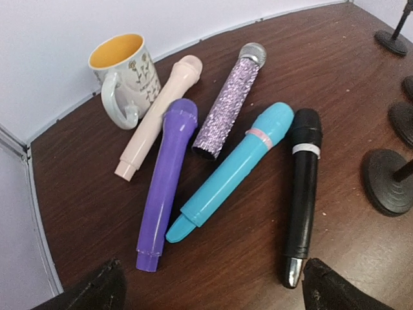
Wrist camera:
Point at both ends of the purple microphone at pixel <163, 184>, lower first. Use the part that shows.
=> <145, 271> and <185, 98>
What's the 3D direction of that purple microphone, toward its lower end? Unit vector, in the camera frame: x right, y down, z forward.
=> [-0.17, 0.91, -0.39]
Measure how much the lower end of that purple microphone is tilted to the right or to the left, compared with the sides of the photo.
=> left by 13°
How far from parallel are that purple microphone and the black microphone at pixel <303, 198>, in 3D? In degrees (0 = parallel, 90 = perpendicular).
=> 3°
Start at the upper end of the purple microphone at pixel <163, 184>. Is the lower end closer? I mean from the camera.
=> yes
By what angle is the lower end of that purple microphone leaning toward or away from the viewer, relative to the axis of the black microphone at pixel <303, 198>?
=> 0°
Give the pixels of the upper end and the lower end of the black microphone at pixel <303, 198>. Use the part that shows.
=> <306, 108> and <290, 288>
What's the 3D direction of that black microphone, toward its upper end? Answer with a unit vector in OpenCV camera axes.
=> [0.21, -0.90, 0.39]
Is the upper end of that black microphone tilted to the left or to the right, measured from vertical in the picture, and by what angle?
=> right by 5°
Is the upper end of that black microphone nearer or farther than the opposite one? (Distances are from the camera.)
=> farther
